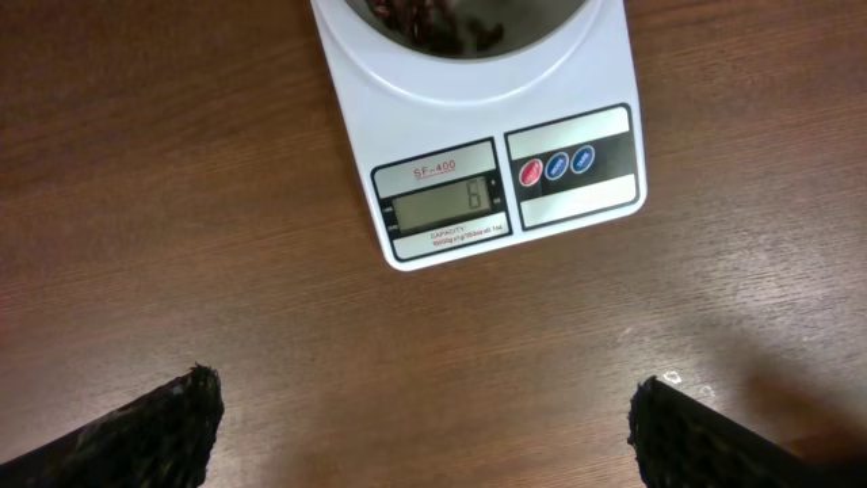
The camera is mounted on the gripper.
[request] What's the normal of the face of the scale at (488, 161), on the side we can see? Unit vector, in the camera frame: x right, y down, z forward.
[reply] (0.04, 0.29, -0.96)
